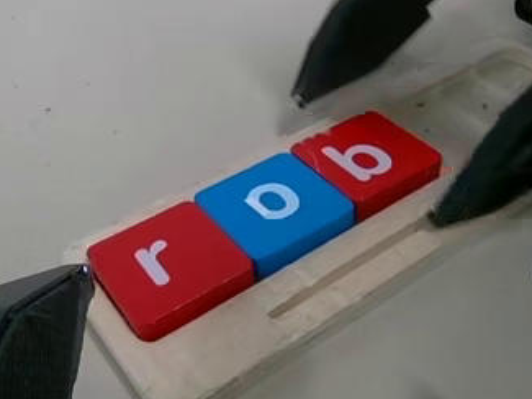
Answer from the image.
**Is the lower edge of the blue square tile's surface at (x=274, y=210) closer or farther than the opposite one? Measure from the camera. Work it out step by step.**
Normal (right, down, forward): [-0.04, -0.75, -0.66]
Result: Closer

